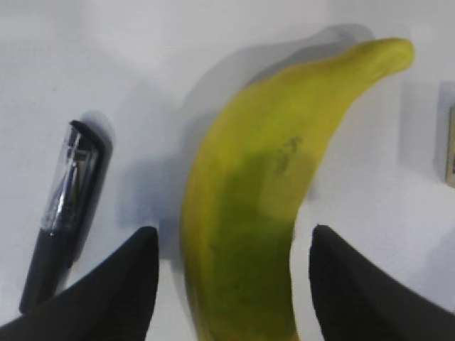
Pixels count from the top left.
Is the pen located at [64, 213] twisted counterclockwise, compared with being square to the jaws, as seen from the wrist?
no
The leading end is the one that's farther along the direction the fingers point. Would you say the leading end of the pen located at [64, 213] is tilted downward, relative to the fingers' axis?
no
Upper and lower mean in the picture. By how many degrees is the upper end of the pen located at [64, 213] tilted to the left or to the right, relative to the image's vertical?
to the right by 16 degrees
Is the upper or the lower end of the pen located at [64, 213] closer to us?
the upper end
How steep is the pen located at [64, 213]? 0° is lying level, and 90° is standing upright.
0 degrees
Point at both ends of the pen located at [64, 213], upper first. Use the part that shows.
[89, 124] and [35, 314]
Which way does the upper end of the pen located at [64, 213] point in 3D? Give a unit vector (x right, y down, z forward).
(0.30, -0.95, -0.10)
